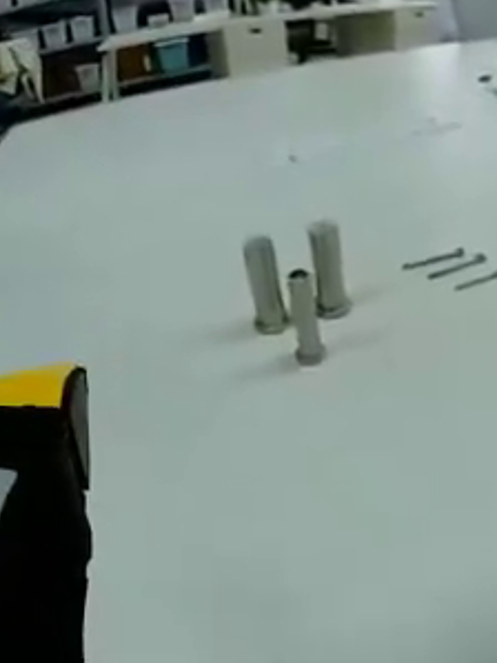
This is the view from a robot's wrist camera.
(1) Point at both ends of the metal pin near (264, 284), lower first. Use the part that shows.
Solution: (273, 332) and (256, 236)
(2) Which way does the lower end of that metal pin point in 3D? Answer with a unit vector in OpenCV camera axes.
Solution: [0.17, 0.75, 0.64]
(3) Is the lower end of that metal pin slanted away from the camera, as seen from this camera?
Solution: yes
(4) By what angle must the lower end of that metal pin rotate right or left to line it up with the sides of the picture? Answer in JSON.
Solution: {"turn": "left", "degrees": 10}
